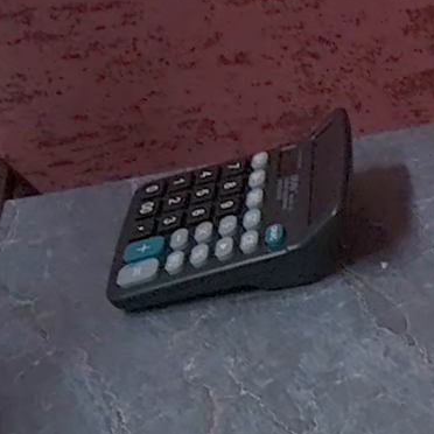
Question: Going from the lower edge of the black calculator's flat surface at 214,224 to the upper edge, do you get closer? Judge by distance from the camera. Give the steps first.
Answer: Normal (right, down, forward): (-0.48, -0.77, -0.42)
Result: Nope.

